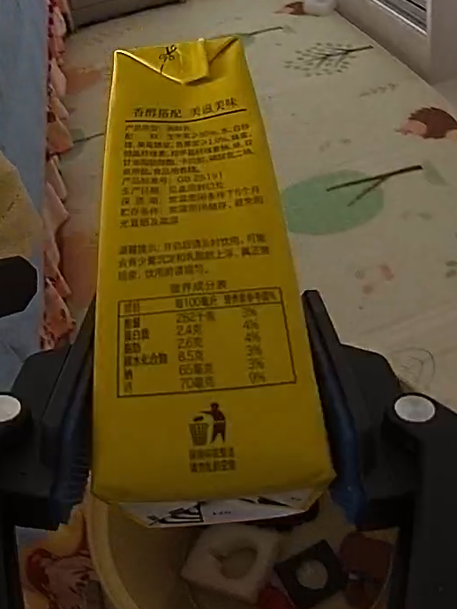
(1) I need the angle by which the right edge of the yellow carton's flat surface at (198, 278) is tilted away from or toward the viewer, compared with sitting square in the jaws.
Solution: Toward the viewer by 4 deg.
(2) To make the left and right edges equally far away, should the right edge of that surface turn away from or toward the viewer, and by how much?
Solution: Turn it away from the viewer by 5 deg.
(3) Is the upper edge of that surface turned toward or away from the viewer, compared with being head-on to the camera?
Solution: Away from the viewer.
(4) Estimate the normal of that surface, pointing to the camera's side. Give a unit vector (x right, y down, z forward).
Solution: x=-0.03, y=-0.50, z=-0.86
